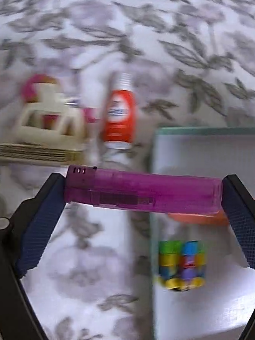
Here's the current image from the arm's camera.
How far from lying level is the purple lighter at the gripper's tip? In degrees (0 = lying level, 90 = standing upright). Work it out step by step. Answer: Ends: left (x=65, y=181); right (x=221, y=198)
Axis, right to left (right, down, forward): (-0.99, -0.13, -0.03)
Up: (0.07, -0.17, -0.98)
Result: 1°
